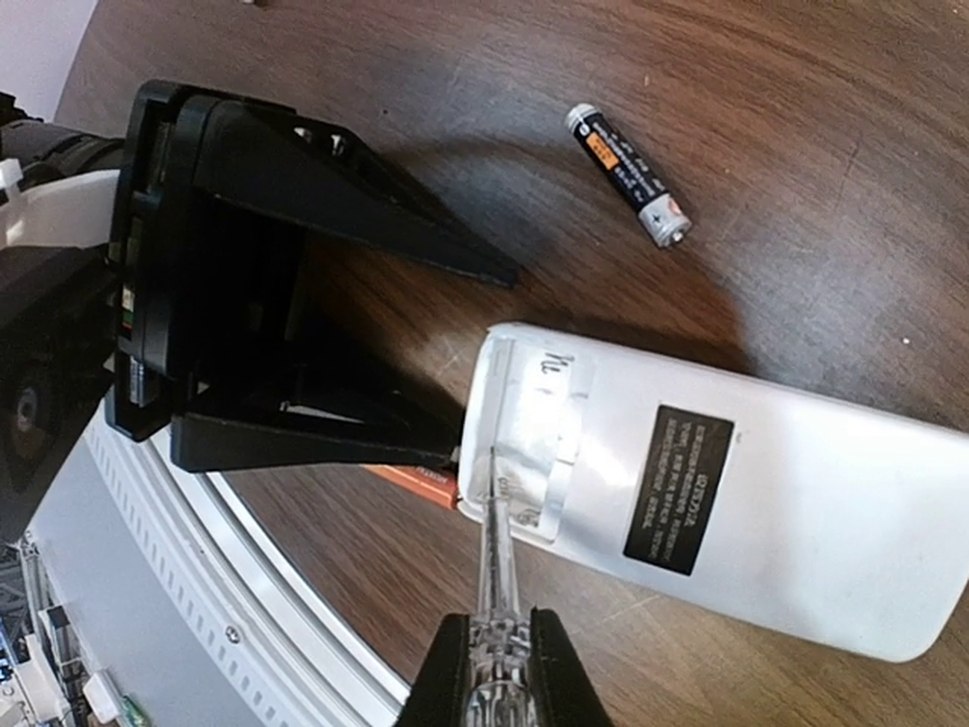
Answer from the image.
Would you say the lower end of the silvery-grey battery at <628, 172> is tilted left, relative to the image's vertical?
No
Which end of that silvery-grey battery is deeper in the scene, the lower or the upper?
The upper end
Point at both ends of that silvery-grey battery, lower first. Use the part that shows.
<680, 240> and <574, 107>
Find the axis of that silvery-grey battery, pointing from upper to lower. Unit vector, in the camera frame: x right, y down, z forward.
x=0.51, y=0.84, z=-0.20
